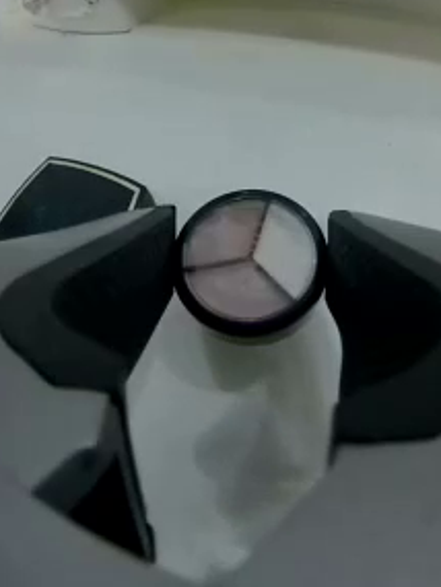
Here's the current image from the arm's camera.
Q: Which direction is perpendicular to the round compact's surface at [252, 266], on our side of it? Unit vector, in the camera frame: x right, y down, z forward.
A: [-0.07, -0.05, -1.00]
